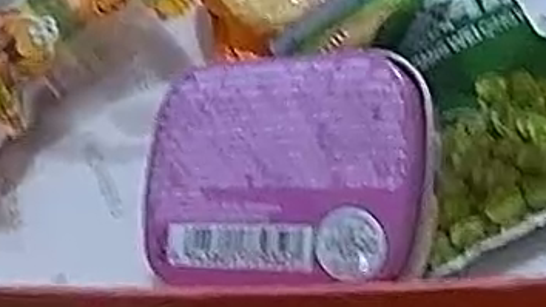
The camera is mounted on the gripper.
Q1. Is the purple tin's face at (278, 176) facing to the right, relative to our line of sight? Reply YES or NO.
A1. NO

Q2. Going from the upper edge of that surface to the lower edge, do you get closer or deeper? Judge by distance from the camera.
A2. closer

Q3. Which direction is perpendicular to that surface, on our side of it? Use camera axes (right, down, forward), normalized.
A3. (-0.49, -0.24, -0.84)

